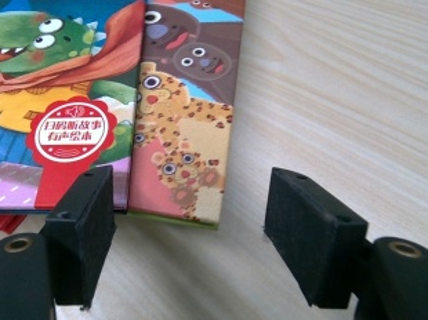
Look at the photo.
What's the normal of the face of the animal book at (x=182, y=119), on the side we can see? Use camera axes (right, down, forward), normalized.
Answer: [0.10, -0.52, -0.85]
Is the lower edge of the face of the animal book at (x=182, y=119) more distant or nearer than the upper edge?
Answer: nearer
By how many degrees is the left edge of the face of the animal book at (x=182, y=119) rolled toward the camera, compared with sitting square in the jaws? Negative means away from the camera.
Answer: -3
